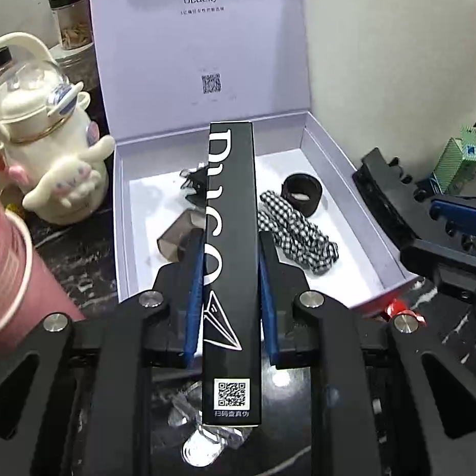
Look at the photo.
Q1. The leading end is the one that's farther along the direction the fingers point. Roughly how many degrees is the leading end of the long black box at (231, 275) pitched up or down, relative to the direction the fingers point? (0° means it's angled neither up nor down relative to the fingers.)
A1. Up by 40°.

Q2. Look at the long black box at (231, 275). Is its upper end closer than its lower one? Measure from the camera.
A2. No.

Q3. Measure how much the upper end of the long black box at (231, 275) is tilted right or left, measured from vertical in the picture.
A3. Right by 1°.

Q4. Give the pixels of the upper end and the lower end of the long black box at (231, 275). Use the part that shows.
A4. (233, 122) and (229, 425)

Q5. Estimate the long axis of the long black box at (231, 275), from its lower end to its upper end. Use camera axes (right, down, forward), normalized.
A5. [0.00, -0.94, 0.34]

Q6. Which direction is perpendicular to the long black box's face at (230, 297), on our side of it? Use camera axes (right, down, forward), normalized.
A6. [0.02, -0.35, -0.94]

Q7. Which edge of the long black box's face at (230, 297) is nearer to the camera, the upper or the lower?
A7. The lower edge.

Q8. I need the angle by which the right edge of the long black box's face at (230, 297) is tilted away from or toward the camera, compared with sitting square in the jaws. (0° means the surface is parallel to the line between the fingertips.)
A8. Toward the camera by 1°.

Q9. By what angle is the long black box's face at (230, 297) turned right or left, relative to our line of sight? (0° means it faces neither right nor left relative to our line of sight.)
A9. 0°.

